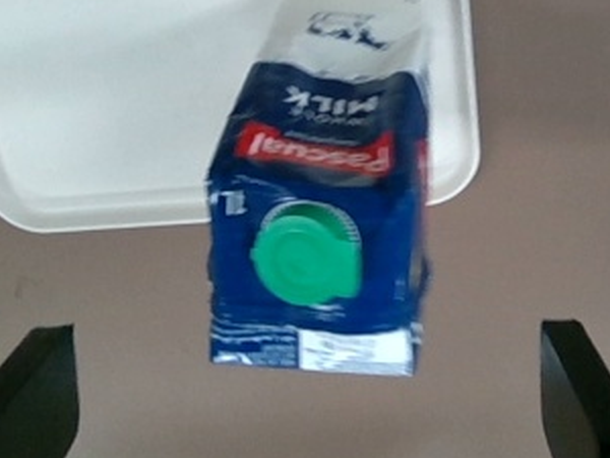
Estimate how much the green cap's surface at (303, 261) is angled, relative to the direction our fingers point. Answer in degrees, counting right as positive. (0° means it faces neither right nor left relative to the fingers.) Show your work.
Normal (right, down, forward): [-0.21, 0.38, -0.90]
Fingers: [0.06, -0.33, 0.94]
Result: -9
